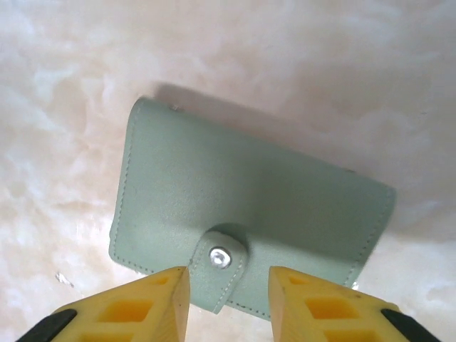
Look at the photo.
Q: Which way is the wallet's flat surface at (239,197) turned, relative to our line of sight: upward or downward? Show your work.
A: Normal (right, down, forward): (-0.20, 0.22, -0.96)
Result: downward
